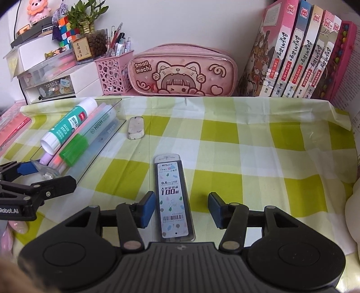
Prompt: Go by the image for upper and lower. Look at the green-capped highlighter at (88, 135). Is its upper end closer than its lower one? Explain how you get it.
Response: Ends: upper (115, 110); lower (64, 162)
Axis, lower to upper (right, down, forward): x=0.30, y=-0.63, z=0.72
Result: Nope

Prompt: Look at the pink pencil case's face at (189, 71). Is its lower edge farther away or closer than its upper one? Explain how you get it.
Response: Normal (right, down, forward): x=-0.13, y=0.61, z=-0.78
Result: Farther away

